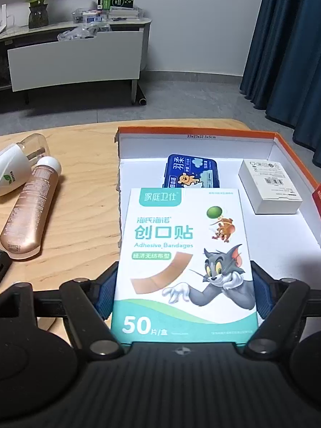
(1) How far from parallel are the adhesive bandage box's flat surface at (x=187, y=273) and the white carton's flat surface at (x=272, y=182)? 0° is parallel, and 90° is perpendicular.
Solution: 9°
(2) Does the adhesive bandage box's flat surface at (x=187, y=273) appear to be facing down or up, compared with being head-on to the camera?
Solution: up
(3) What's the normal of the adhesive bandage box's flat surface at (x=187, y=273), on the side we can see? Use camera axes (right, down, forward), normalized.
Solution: x=-0.06, y=-0.64, z=-0.77
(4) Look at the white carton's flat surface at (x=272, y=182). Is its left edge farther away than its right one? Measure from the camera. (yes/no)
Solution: no
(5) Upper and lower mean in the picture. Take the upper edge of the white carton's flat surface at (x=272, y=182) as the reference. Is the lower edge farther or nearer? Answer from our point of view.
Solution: nearer
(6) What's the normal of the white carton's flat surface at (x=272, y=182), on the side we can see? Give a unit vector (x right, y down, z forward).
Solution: x=0.09, y=-0.67, z=-0.73
